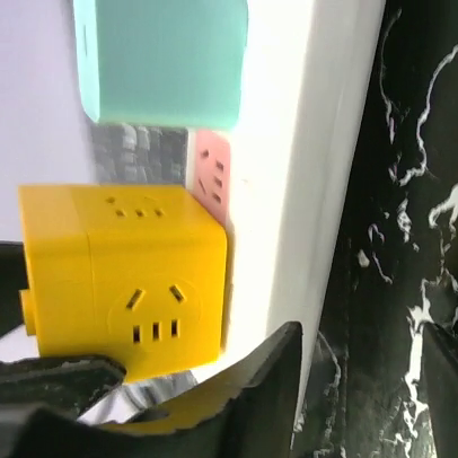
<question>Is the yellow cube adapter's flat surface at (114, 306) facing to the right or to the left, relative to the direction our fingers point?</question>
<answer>To the right</answer>
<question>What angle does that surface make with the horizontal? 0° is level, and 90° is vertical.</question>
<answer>85°</answer>
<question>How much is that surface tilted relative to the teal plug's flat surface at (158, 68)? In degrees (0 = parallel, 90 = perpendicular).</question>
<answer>5°</answer>
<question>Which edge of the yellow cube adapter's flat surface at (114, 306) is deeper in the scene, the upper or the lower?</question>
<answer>The lower edge</answer>
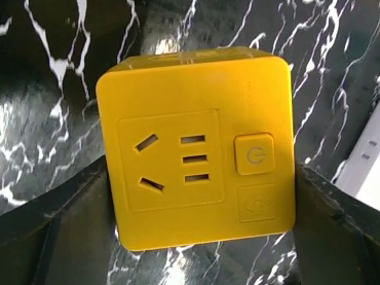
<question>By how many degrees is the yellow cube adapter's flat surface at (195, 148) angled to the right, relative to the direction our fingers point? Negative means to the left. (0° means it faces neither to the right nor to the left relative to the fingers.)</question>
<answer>5</answer>
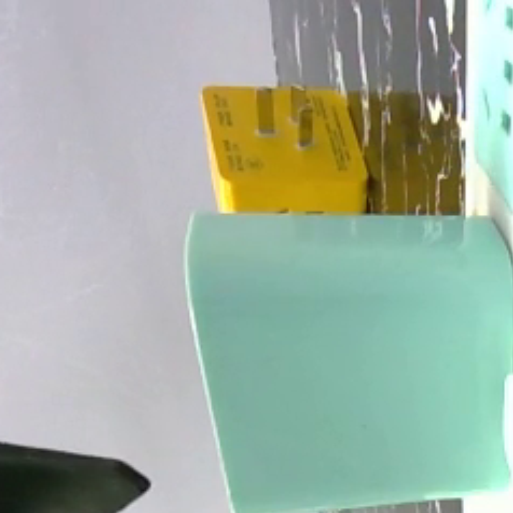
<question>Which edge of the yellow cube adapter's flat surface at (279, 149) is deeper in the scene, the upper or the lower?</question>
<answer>The upper edge</answer>
